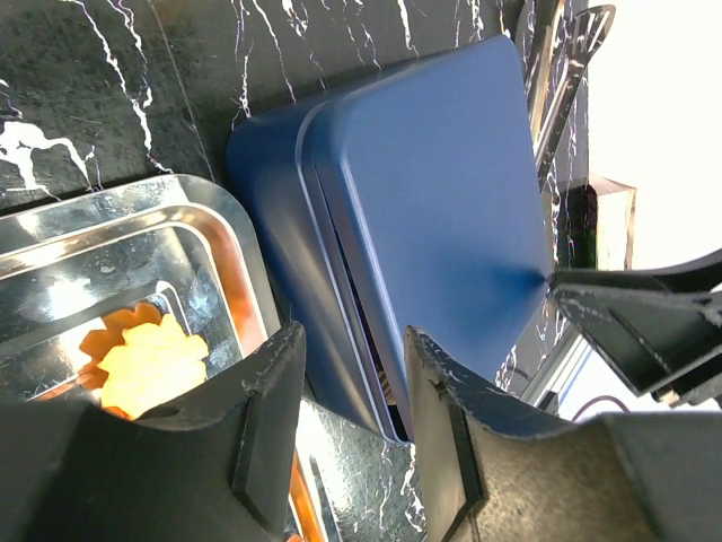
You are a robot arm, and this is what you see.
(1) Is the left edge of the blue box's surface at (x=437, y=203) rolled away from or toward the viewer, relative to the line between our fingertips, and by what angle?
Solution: toward by 46 deg
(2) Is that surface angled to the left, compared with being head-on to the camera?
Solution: no
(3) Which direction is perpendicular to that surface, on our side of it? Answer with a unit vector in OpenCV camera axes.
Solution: x=0.72, y=0.07, z=-0.69
